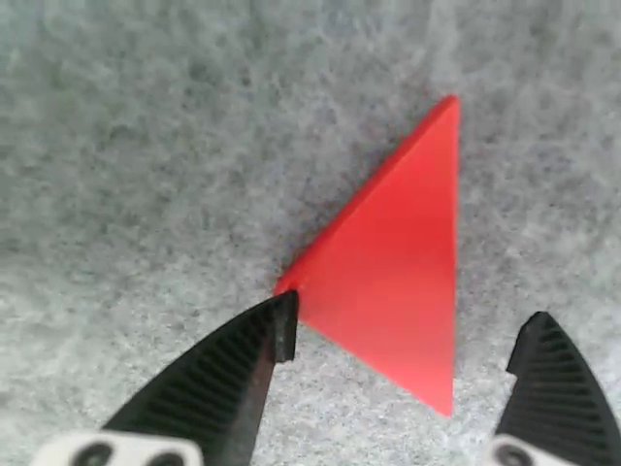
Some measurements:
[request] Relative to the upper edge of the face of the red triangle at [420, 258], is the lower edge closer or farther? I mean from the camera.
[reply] Farther
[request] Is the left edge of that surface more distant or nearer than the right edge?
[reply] Nearer
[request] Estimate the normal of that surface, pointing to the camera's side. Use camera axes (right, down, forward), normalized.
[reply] x=0.13, y=0.49, z=-0.86
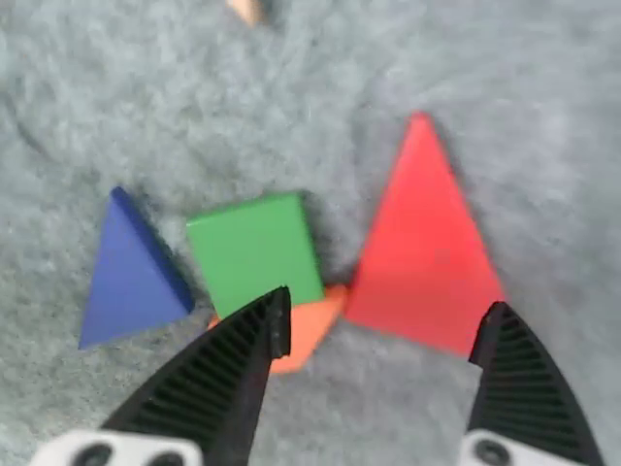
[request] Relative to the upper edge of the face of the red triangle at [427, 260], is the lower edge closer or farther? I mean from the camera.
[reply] Farther
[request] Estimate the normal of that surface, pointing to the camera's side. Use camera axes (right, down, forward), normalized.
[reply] x=-0.04, y=0.45, z=-0.89
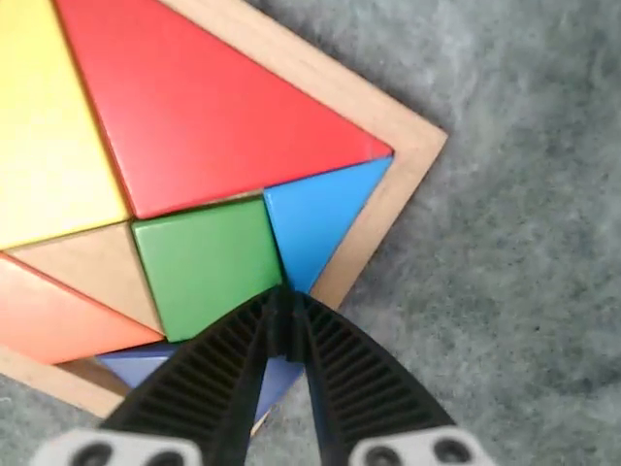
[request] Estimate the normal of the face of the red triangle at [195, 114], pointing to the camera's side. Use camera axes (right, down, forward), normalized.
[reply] x=0.03, y=0.27, z=-0.96
